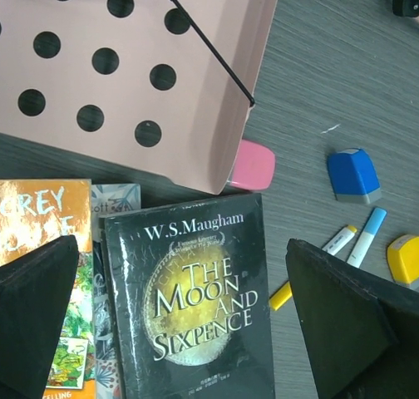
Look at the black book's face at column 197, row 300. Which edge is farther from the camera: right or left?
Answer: right
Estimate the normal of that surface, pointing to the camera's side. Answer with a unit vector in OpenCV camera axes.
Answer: [0.54, 0.05, -0.84]
